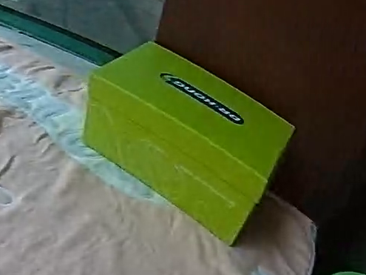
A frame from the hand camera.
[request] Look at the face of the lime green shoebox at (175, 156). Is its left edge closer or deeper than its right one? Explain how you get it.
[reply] Normal (right, down, forward): [-0.43, 0.36, -0.83]
Result: Deeper
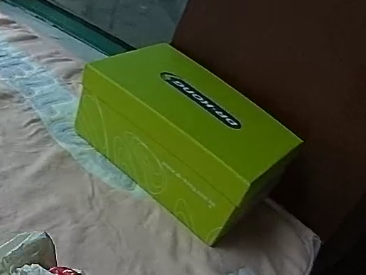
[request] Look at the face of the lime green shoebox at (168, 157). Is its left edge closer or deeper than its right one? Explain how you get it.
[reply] Normal (right, down, forward): [-0.57, 0.30, -0.77]
Result: Deeper
